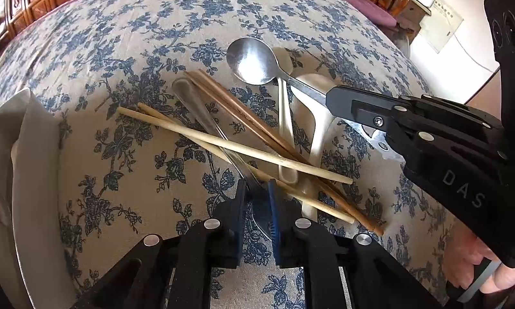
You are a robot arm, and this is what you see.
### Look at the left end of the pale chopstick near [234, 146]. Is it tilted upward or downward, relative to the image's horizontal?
upward

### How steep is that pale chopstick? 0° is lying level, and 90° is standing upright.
3°

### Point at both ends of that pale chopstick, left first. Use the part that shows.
[118, 108] and [352, 181]

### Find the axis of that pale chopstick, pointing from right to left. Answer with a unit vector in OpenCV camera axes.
x=-0.96, y=-0.29, z=0.01

